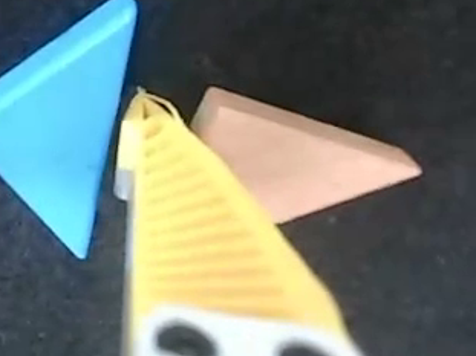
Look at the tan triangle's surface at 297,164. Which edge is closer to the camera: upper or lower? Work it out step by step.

Normal (right, down, forward): (0.23, 0.55, -0.81)
Result: Upper

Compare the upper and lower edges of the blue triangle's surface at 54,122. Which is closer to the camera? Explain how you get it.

Normal (right, down, forward): (0.25, 0.58, -0.77)
Result: Upper

